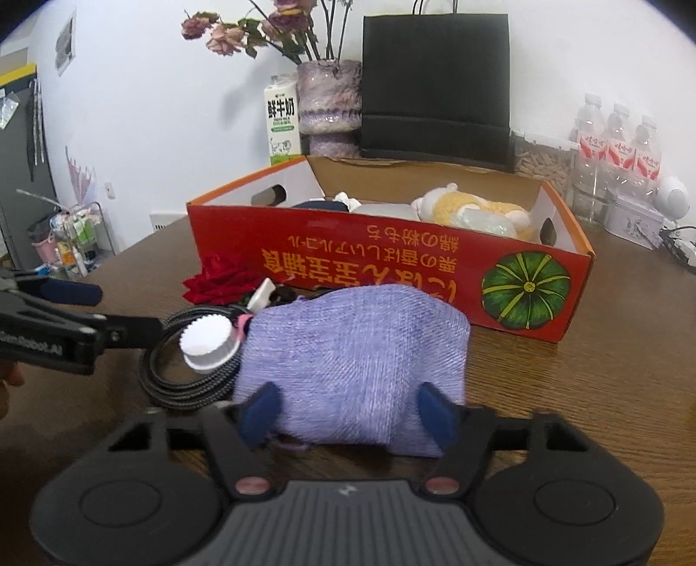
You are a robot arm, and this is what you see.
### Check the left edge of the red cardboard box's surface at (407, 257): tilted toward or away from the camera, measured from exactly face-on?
away

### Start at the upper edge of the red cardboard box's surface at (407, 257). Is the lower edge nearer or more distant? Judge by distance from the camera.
more distant

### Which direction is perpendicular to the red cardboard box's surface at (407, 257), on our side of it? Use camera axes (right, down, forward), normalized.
x=-0.39, y=0.53, z=-0.75

